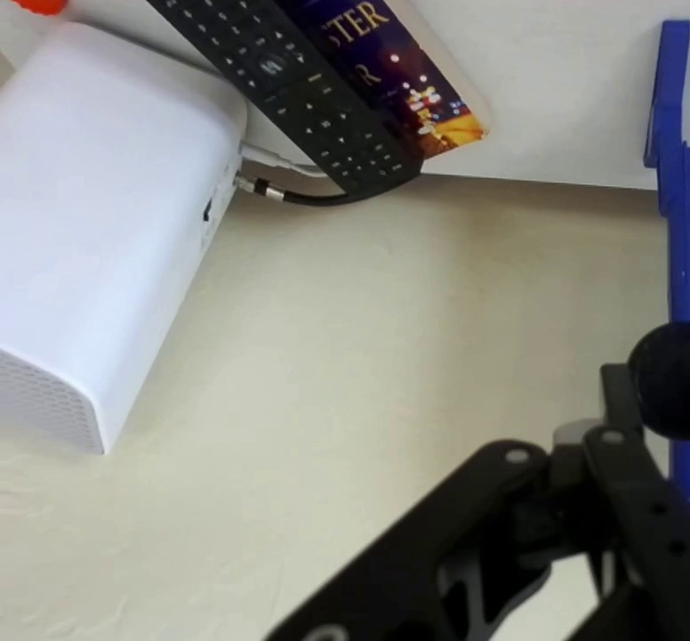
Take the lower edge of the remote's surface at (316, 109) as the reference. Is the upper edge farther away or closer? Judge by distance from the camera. closer
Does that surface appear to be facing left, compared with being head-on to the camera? yes
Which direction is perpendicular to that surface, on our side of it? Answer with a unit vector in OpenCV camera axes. x=-0.21, y=0.81, z=-0.54
